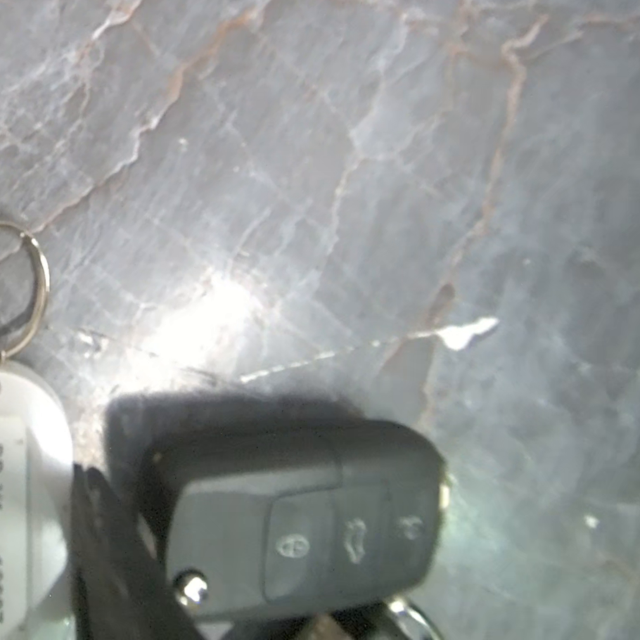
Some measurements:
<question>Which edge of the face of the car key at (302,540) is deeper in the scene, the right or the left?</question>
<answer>Right.</answer>
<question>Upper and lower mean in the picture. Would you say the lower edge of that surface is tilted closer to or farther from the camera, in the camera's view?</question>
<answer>Farther.</answer>
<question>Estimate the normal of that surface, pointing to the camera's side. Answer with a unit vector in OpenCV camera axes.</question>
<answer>(0.69, 0.19, -0.70)</answer>
